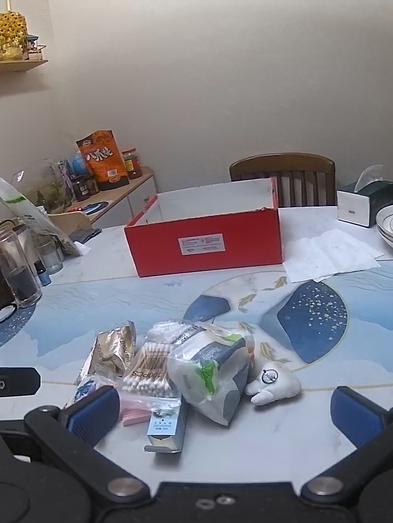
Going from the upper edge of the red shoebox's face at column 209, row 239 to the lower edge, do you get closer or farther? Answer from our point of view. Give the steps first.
Normal (right, down, forward): (-0.17, 0.52, -0.84)
Result: farther
